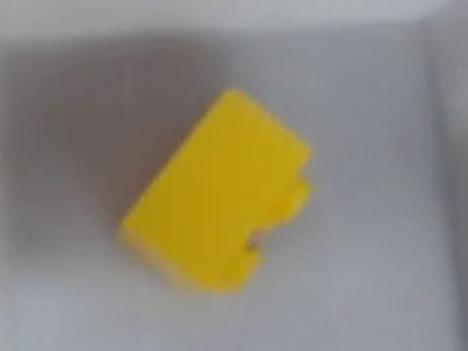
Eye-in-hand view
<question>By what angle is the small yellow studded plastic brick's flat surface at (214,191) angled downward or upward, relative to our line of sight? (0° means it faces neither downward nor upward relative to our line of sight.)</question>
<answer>Up by 6°.</answer>
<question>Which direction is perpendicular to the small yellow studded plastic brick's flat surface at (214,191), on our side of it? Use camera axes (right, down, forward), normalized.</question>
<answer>x=0.17, y=-0.13, z=-0.98</answer>
